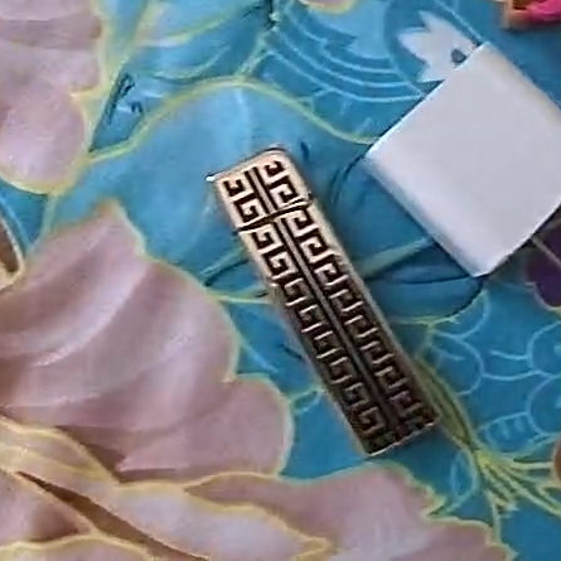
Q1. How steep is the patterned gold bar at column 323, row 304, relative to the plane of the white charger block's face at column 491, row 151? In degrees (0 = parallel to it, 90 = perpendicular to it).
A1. 1°

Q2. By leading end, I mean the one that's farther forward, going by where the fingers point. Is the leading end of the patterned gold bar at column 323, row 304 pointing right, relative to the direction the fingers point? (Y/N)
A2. N

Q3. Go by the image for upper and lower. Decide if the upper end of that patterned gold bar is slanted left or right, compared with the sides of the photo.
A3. Left

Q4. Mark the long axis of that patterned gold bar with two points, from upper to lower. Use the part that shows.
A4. column 239, row 162 and column 411, row 440

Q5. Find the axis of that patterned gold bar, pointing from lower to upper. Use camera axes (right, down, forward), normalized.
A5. [-0.49, -0.87, 0.03]

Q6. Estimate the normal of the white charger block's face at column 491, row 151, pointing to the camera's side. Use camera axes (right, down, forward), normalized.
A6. [-0.02, -0.01, -1.00]

